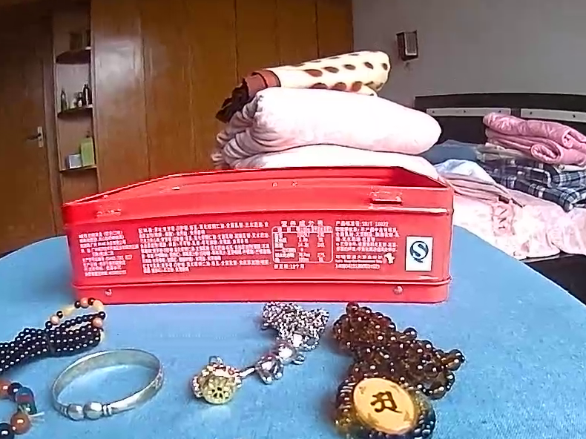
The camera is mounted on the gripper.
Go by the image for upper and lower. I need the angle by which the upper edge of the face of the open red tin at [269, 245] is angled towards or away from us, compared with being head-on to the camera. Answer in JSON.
{"direction": "towards", "degrees": 13}
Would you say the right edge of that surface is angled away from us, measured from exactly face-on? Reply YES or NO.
NO
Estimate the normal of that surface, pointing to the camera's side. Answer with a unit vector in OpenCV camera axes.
[-0.09, 0.16, -0.98]
